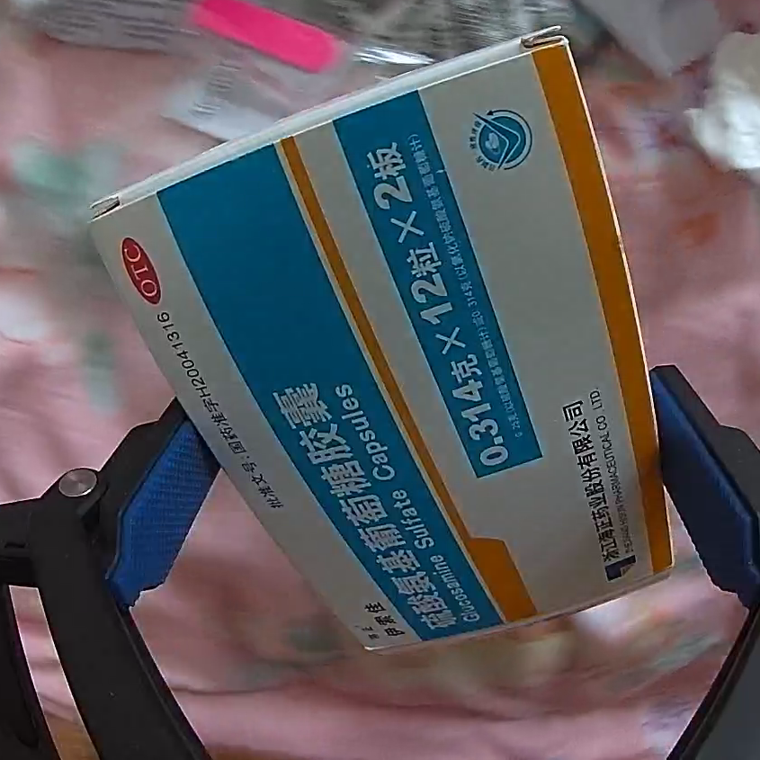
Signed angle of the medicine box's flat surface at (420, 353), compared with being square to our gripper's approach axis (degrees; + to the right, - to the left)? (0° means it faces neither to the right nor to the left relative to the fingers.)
0
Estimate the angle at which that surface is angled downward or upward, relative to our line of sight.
29 deg down
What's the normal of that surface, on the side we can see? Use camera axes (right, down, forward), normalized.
[-0.07, 0.53, -0.85]
